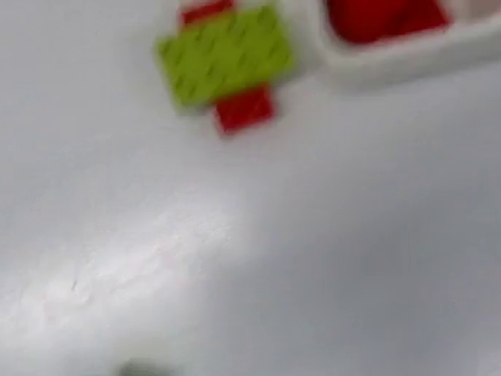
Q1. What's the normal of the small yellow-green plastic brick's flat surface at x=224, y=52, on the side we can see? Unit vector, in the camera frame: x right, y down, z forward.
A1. (-0.04, -0.05, -1.00)

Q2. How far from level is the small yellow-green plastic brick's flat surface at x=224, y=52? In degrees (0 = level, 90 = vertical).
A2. 2 deg

